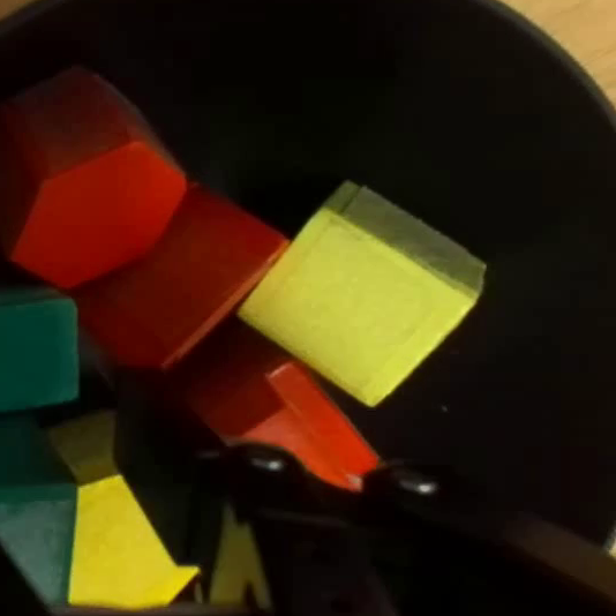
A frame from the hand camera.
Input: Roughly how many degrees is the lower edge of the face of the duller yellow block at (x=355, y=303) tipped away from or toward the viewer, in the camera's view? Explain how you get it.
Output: Normal (right, down, forward): (-0.01, 0.19, -0.98)
Result: away from the viewer by 11°
